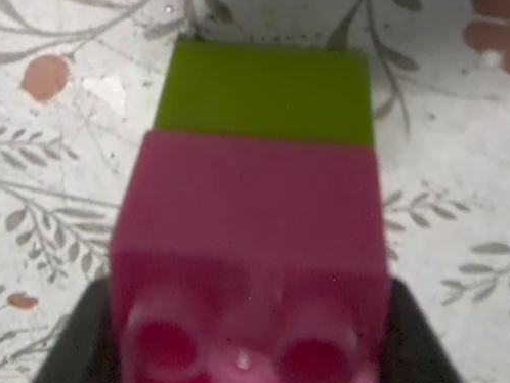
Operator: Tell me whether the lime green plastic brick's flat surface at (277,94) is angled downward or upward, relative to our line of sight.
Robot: up
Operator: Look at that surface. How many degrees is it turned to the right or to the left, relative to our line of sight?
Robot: 6 degrees right
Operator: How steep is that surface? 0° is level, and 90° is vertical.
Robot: 85 degrees
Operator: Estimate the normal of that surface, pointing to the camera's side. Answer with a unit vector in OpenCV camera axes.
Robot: [0.05, -0.72, -0.69]
